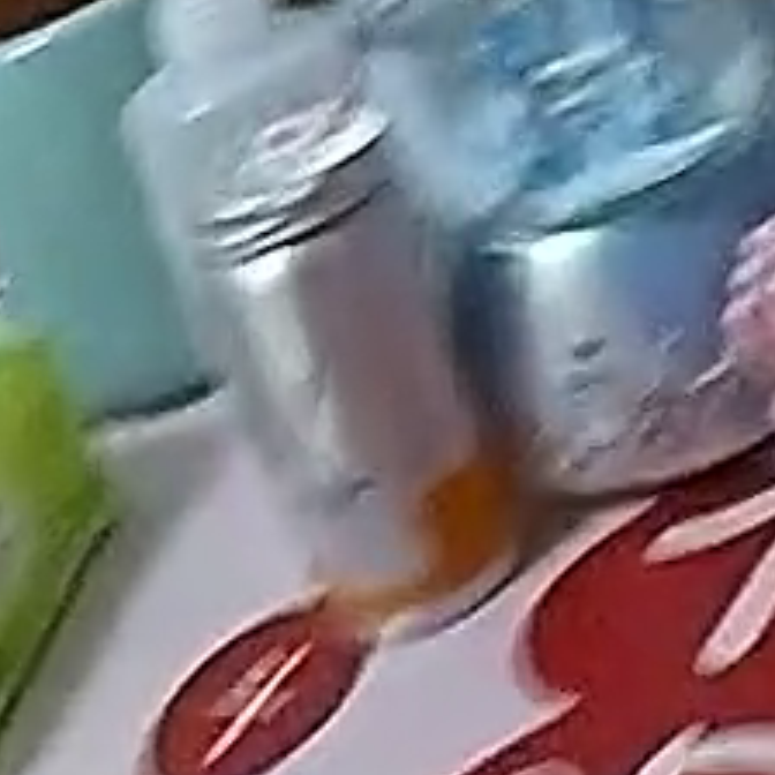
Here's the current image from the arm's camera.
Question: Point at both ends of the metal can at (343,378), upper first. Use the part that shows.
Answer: (260,132) and (437,621)

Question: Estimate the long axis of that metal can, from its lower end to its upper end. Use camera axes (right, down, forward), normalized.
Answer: [-0.36, -0.86, -0.36]

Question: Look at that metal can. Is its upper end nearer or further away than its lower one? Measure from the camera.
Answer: nearer

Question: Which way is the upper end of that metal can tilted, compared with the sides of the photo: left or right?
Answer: left

